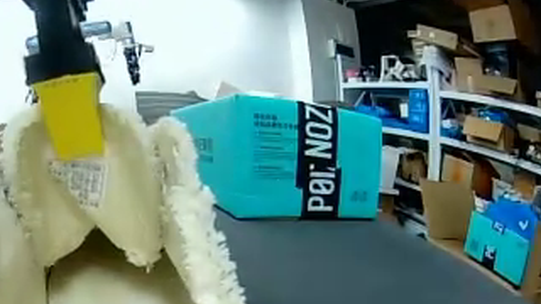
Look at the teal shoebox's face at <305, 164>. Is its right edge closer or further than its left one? Further.
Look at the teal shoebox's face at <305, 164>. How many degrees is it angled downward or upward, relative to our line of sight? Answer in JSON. {"direction": "down", "degrees": 8}
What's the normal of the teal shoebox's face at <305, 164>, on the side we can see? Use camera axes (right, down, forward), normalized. x=0.45, y=0.08, z=-0.89
